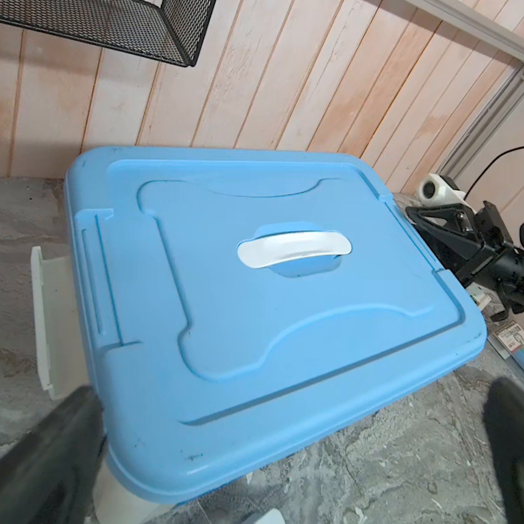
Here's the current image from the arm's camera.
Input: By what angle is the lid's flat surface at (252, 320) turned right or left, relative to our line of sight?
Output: 24° right.
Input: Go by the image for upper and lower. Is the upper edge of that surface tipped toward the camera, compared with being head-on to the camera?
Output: No.
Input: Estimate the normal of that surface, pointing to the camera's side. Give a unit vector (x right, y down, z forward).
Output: (0.37, -0.60, -0.71)
